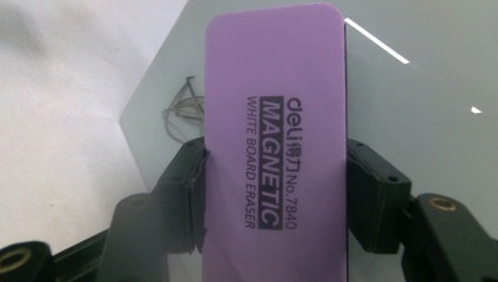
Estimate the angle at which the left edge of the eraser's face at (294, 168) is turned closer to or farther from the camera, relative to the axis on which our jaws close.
11 deg farther.
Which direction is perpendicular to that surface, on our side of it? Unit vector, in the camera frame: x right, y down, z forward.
x=-0.18, y=-0.04, z=-0.98
